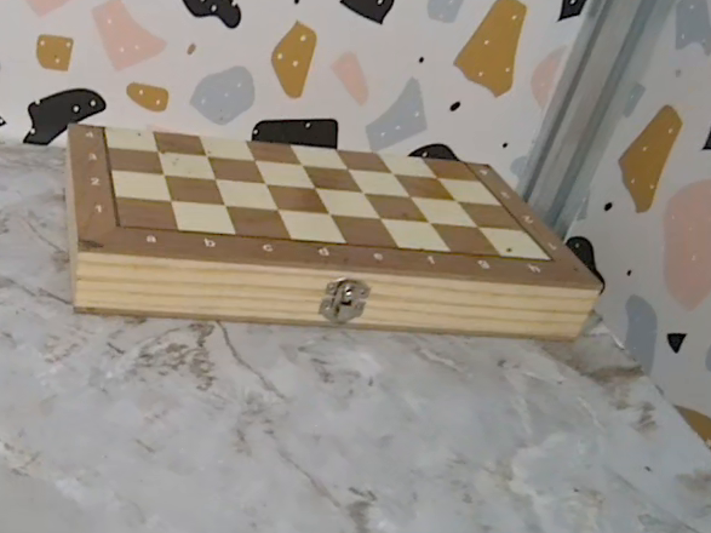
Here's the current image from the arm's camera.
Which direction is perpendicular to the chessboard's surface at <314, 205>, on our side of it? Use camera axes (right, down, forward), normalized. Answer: x=0.27, y=-0.85, z=-0.46
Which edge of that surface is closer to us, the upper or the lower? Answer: Lower
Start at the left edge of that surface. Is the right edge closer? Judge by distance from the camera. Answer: No
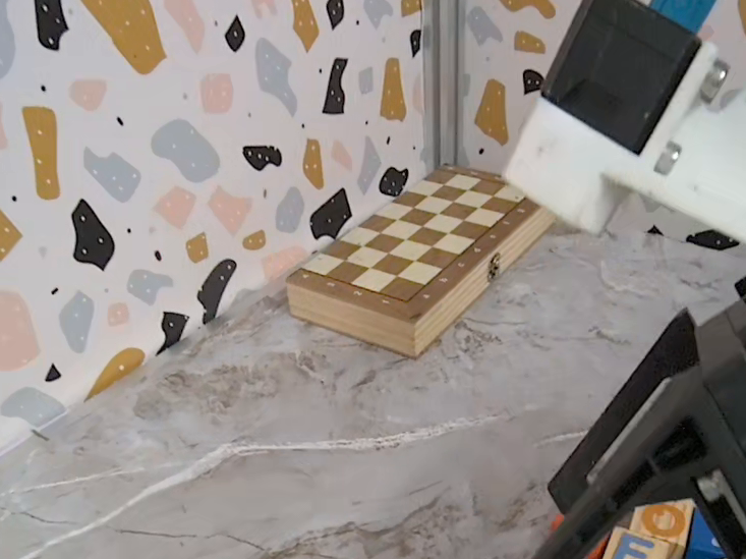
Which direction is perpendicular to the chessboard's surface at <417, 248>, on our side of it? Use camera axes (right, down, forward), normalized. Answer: x=-0.06, y=-0.88, z=-0.47
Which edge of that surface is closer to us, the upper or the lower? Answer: Lower
